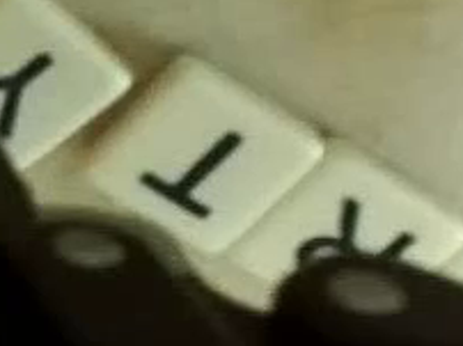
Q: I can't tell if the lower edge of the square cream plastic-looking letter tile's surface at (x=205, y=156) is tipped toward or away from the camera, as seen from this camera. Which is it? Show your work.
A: Normal (right, down, forward): [0.05, 0.51, -0.86]
Result: away from the camera
